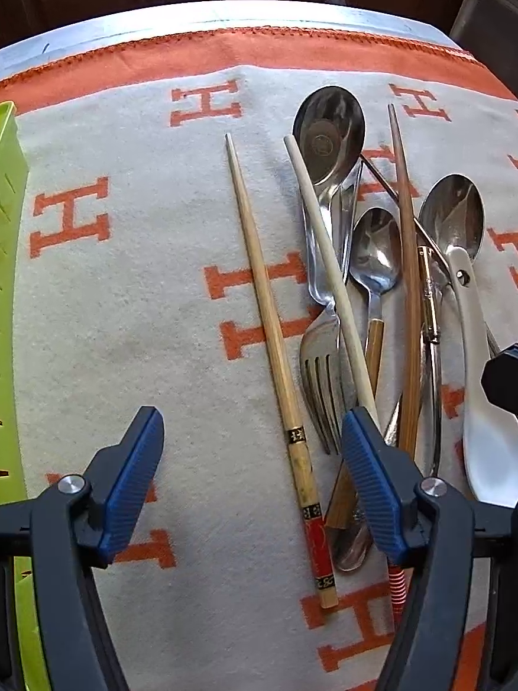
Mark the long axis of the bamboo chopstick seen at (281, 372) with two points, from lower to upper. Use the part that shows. (328, 608) and (226, 134)
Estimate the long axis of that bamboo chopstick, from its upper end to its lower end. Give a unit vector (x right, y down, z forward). x=0.19, y=0.94, z=-0.28
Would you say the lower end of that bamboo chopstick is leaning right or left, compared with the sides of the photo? Right.
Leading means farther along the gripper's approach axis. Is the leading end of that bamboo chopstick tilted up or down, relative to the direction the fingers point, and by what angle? Up by 54 deg.
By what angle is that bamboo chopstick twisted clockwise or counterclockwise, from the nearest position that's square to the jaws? Counterclockwise by 13 deg.
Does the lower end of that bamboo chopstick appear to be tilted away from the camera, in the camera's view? No.
